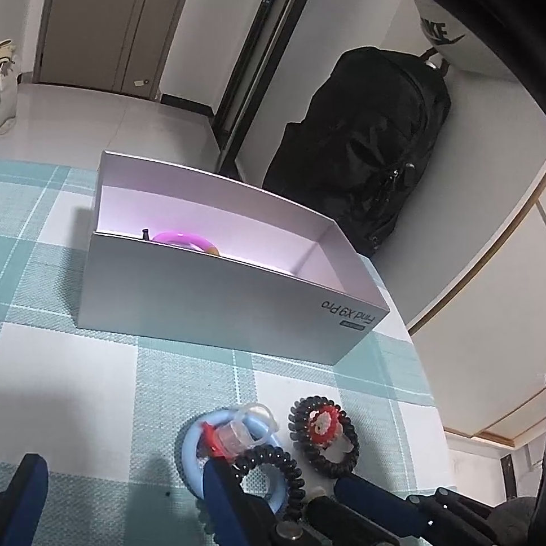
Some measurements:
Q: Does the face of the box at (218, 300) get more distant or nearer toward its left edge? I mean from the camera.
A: Nearer.
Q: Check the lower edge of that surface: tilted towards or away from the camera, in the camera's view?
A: Away from the camera.
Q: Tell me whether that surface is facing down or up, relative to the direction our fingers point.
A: Down.
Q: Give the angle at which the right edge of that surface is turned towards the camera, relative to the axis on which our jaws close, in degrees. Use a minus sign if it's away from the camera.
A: 0
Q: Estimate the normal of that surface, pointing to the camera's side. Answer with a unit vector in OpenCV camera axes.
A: [0.27, 0.67, -0.70]
